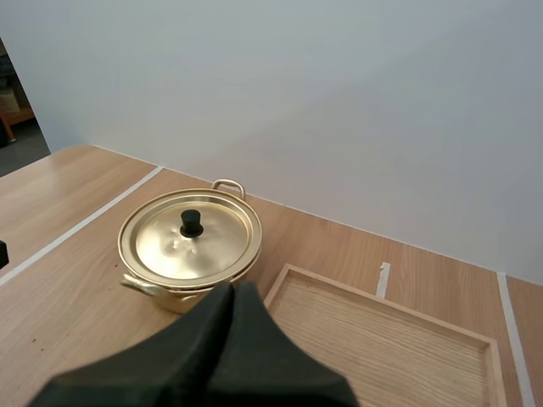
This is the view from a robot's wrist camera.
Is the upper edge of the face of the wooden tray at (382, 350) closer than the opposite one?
No

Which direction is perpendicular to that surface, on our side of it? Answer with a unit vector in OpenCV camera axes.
x=0.07, y=-0.80, z=-0.60

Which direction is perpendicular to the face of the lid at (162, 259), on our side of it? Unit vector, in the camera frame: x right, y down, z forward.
x=0.08, y=-0.79, z=-0.61

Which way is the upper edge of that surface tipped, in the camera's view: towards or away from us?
Away from us

